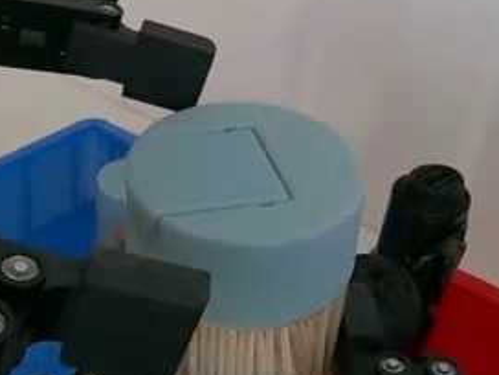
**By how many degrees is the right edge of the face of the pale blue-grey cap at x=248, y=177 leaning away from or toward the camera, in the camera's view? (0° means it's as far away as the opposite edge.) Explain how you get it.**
Normal (right, down, forward): x=0.08, y=-0.78, z=-0.62
Result: away by 7 deg

